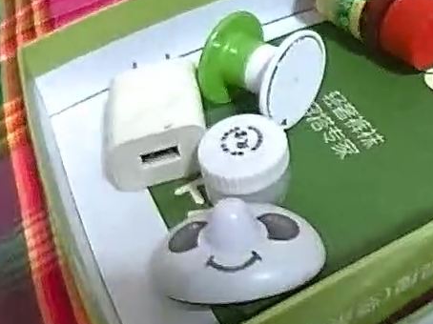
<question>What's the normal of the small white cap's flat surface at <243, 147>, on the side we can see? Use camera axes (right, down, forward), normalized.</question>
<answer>[-0.17, -0.67, -0.72]</answer>
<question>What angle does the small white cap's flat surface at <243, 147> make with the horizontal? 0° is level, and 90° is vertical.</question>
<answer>2 degrees</answer>
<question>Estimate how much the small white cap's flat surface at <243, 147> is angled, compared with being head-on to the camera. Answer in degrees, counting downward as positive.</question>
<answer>-44</answer>
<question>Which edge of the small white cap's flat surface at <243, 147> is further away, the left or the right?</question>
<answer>left</answer>
